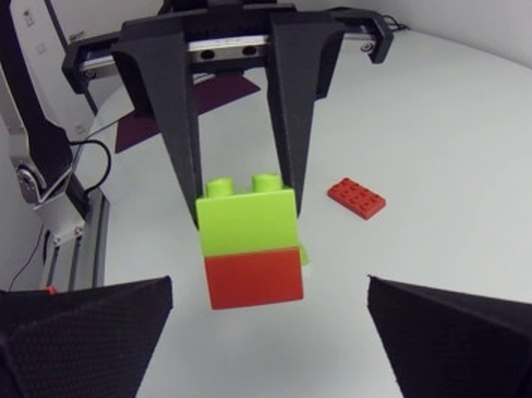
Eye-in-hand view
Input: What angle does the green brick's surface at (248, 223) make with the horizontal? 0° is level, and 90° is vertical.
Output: 54°.
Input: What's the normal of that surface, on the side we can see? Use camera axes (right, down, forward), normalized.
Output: [0.04, 0.01, -1.00]
